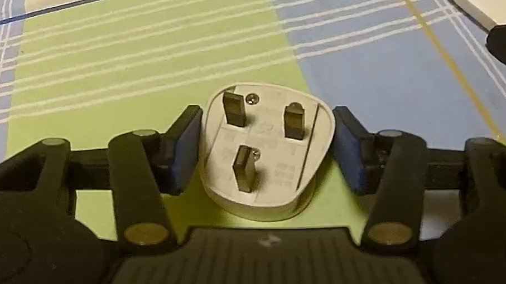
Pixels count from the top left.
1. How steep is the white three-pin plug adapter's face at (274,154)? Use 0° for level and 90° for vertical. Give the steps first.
Normal (right, down, forward): x=-0.08, y=-0.38, z=-0.92
Up: x=-0.07, y=-0.41, z=-0.91
Result: 2°.
